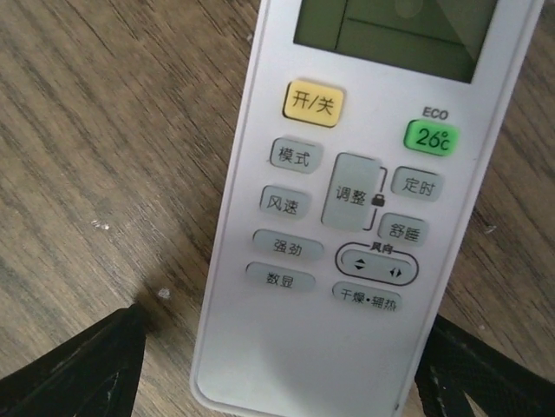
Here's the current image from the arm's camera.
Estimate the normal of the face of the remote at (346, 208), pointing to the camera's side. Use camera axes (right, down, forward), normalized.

x=-0.02, y=0.19, z=-0.98

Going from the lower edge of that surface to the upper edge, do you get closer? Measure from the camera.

Yes.

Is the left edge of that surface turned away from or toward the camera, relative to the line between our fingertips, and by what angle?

1 degree away.

